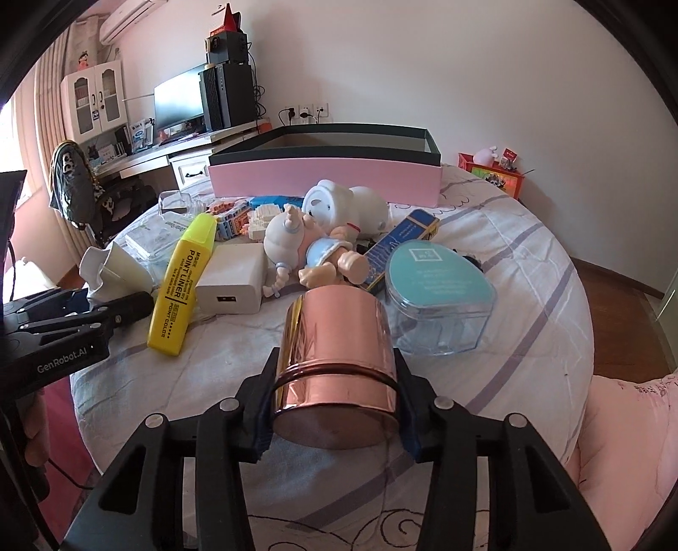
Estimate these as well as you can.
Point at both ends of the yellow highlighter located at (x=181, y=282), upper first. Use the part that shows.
(x=208, y=213) and (x=161, y=352)
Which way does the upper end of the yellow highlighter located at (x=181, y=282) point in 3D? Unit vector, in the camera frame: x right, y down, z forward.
[0.02, -0.84, 0.54]
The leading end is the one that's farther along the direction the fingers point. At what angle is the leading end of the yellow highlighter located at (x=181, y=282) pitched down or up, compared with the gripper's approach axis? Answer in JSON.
{"direction": "up", "degrees": 46}
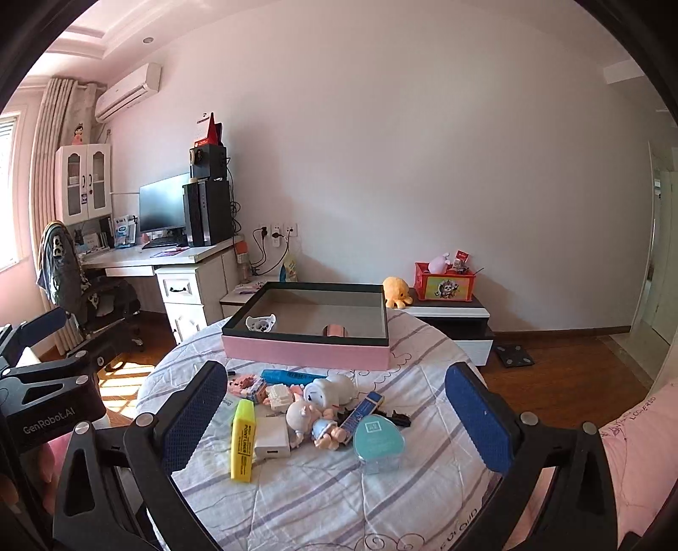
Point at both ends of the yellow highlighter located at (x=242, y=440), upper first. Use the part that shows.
(x=246, y=399) and (x=240, y=481)
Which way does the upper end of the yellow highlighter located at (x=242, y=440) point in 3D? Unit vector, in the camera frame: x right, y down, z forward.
[-0.10, -0.59, 0.80]
